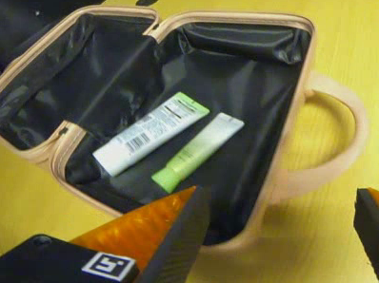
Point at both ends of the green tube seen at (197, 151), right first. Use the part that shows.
(235, 115) and (159, 186)
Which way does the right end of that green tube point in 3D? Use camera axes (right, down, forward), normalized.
x=0.68, y=-0.71, z=0.19
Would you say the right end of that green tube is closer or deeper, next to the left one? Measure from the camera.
Deeper
